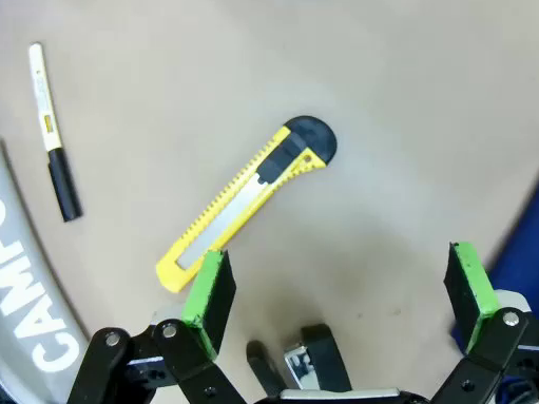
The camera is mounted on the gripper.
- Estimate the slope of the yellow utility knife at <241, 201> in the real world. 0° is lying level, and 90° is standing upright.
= 4°
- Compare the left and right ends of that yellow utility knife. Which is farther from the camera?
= the left end
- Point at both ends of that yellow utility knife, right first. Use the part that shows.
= <324, 123> and <159, 280>
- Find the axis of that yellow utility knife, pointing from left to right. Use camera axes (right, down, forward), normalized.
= x=0.72, y=-0.68, z=-0.10
